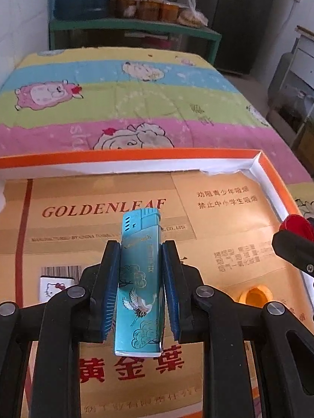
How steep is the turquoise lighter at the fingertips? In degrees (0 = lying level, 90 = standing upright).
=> 7°
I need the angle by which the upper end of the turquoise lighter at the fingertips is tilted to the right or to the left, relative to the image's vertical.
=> 2° to the right
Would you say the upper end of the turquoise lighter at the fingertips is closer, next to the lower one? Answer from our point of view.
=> no
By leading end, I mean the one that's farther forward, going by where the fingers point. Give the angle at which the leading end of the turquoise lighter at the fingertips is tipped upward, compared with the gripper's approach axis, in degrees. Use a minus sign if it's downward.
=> 40
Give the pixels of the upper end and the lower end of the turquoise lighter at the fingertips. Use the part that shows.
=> 142,207 and 137,357
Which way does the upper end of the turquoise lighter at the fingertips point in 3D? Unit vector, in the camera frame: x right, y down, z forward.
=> [0.00, -0.87, 0.49]
